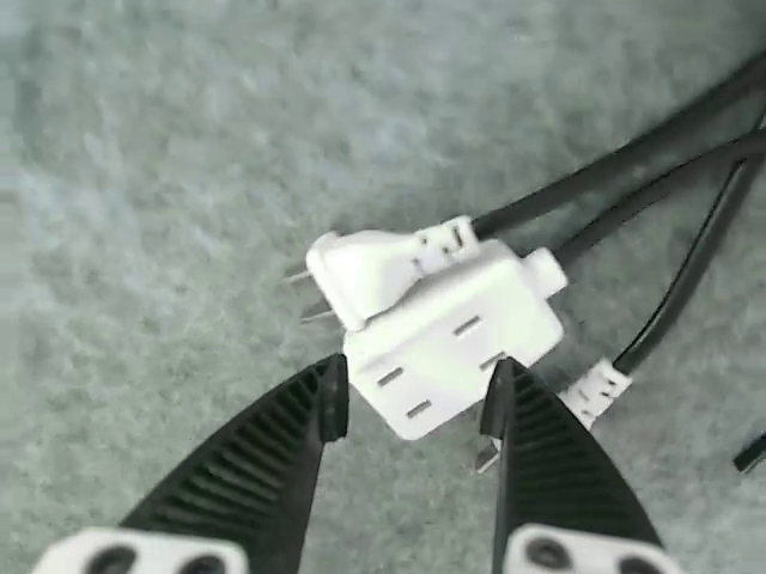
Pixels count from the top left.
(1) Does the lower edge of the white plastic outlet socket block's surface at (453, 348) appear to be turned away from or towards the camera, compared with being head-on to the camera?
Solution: Away.
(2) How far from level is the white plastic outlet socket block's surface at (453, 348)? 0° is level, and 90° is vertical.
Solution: 6°.
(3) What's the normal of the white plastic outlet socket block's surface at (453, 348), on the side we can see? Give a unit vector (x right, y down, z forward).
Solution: x=0.05, y=0.37, z=-0.93
